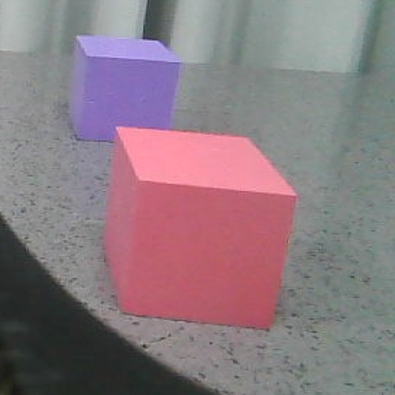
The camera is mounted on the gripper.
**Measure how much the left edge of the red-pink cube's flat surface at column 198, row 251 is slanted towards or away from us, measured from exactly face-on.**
12° towards us

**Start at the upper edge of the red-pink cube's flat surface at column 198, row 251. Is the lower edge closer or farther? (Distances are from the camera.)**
farther

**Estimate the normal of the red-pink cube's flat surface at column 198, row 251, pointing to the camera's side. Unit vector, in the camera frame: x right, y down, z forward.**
x=0.19, y=0.43, z=-0.88

